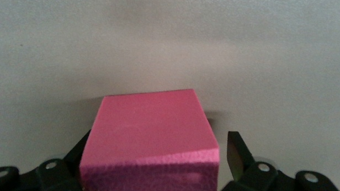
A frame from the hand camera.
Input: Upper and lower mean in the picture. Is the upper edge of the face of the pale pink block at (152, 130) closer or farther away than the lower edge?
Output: Farther away
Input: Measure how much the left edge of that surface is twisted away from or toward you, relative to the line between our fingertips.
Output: 0°
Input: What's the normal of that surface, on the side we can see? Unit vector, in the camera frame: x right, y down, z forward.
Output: x=-0.03, y=-0.86, z=-0.50
